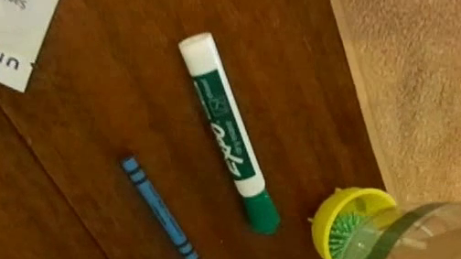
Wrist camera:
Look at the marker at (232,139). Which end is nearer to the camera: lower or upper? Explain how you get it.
Ends: upper (193,36); lower (269,234)
Axis, lower to upper (right, down, forward): [-0.34, -0.89, -0.30]
Result: the upper end

